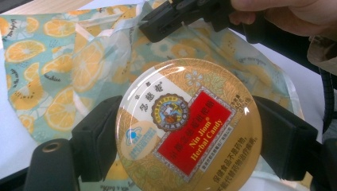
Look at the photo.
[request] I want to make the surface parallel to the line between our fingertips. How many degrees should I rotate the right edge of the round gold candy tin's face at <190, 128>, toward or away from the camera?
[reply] turn it toward the camera by 1 deg
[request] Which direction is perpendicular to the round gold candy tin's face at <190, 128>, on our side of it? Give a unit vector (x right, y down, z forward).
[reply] [0.02, -0.08, -1.00]
